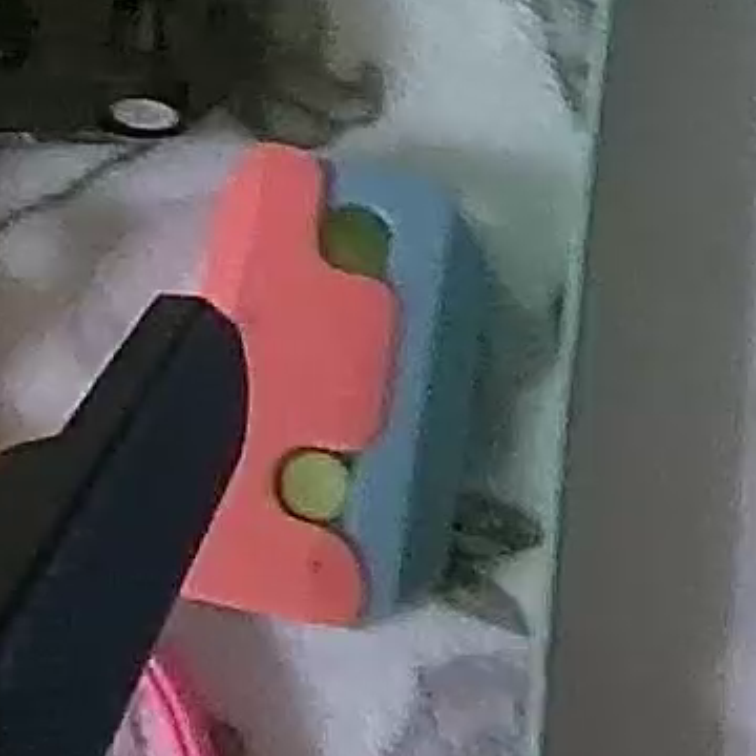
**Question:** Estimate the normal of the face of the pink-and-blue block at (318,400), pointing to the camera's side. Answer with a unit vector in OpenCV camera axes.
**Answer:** x=-0.02, y=-0.14, z=-0.99

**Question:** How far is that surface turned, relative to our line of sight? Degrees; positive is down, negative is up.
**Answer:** -7

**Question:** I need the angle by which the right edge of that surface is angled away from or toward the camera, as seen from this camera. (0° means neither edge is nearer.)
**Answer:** toward by 3 degrees

